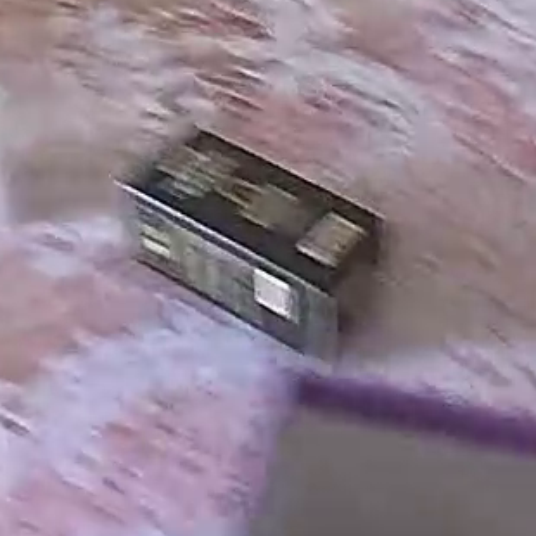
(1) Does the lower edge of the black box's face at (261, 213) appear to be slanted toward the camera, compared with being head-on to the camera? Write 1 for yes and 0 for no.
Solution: 1
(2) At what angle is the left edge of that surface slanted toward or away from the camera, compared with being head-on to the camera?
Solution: 2° away.
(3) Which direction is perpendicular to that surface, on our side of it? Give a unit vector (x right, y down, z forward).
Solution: [-0.03, -0.63, -0.78]
